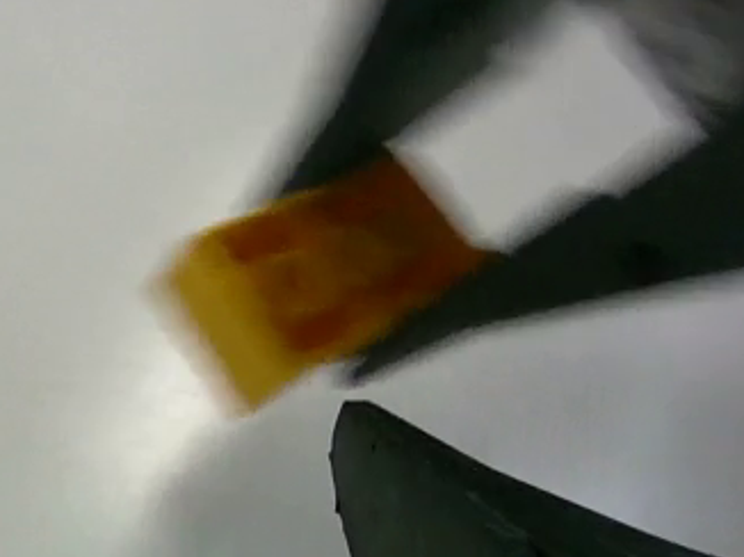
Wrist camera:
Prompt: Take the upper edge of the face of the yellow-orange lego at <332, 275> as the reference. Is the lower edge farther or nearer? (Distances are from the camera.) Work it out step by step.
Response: Normal (right, down, forward): [0.53, -0.44, -0.72]
Result: nearer

